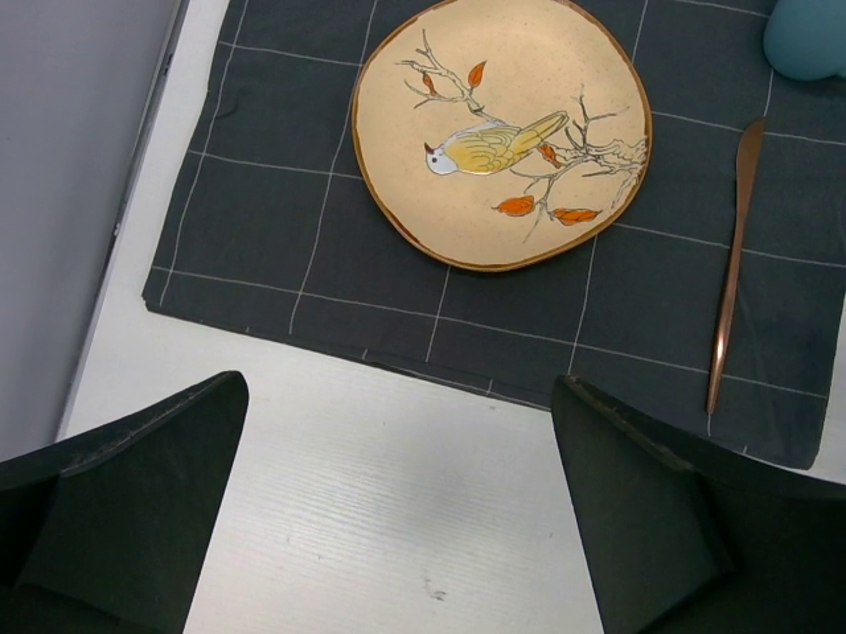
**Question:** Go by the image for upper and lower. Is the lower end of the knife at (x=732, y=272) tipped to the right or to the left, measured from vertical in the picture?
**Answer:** to the left

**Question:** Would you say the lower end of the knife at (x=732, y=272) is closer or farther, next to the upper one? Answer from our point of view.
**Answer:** closer

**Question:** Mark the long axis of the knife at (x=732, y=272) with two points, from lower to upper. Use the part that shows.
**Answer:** (x=710, y=414) and (x=755, y=118)

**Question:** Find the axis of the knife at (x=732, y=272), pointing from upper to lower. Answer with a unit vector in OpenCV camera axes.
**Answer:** [-0.21, 0.97, -0.12]

